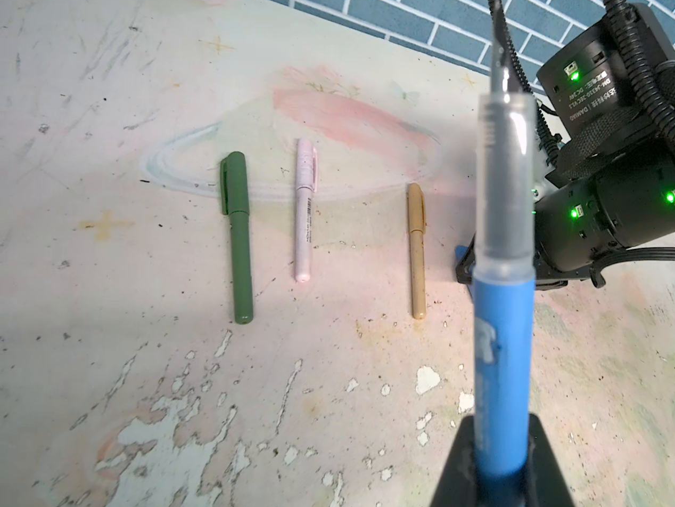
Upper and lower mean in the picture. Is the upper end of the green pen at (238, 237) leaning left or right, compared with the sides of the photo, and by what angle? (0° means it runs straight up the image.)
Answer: 5° left
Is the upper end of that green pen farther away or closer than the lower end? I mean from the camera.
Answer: Farther away
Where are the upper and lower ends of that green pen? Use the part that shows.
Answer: (231, 151) and (246, 323)
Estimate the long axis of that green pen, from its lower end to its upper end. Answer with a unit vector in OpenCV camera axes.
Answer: x=-0.19, y=-0.85, z=0.49
